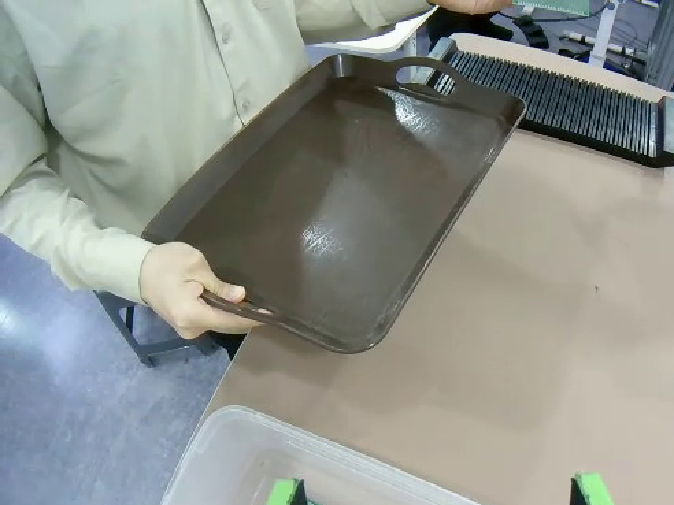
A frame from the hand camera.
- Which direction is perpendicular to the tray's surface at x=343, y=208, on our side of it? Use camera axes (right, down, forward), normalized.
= (-0.16, -0.61, -0.78)
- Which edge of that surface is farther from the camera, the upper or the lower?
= Upper
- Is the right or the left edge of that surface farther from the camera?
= Left
